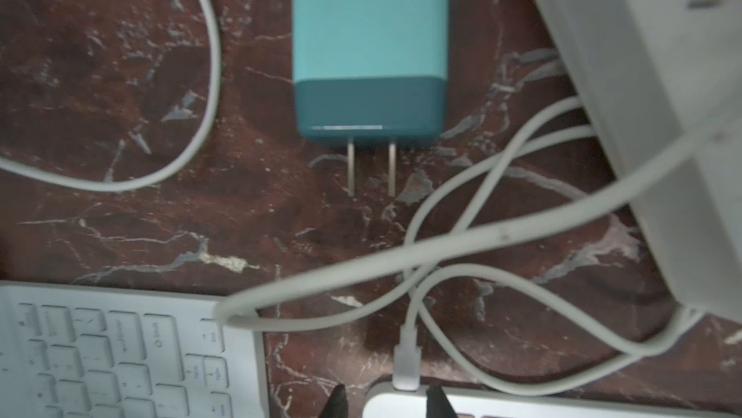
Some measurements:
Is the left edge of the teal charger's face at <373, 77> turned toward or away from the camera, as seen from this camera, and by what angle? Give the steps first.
Normal (right, down, forward): (-0.16, 0.09, -0.98)
Result: 9° away.

